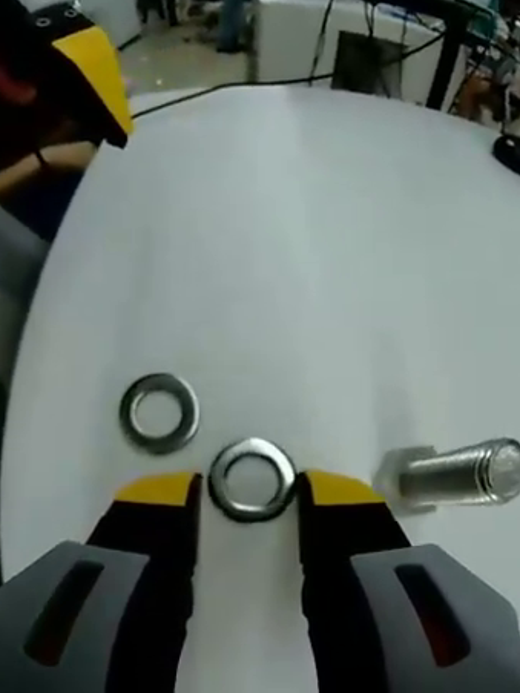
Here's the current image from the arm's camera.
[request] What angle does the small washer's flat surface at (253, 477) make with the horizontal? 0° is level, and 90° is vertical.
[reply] 2°
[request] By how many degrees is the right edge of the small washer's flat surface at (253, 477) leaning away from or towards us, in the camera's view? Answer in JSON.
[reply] {"direction": "away", "degrees": 1}
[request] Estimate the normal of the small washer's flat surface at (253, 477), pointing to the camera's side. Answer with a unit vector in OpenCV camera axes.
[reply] [0.04, -0.38, -0.92]
